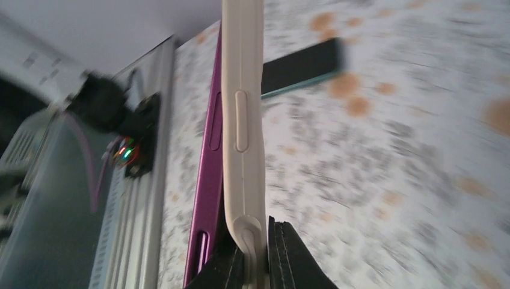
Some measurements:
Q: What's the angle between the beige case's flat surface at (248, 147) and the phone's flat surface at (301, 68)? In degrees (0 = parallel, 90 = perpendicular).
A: 47°.
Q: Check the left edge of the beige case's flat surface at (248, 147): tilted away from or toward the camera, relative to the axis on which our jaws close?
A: Toward.
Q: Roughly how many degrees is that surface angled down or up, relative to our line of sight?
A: Up by 5°.
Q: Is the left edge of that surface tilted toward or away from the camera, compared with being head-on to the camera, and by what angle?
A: Toward by 7°.
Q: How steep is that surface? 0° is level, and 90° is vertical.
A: 46°.
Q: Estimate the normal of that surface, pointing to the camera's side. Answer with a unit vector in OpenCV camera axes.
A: (0.15, -0.09, -0.98)
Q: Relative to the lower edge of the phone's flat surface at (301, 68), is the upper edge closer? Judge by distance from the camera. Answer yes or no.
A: No.
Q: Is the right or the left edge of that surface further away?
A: Left.
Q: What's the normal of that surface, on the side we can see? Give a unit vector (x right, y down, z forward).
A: (-0.52, -0.44, -0.73)
